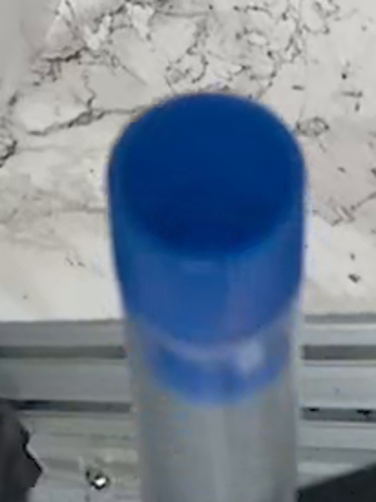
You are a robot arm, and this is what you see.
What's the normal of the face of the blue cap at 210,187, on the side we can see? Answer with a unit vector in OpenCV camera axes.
[-0.06, -0.29, -0.96]
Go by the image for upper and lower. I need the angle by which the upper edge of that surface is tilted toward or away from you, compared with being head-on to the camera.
away by 19 deg
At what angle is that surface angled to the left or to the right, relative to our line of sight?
left by 3 deg
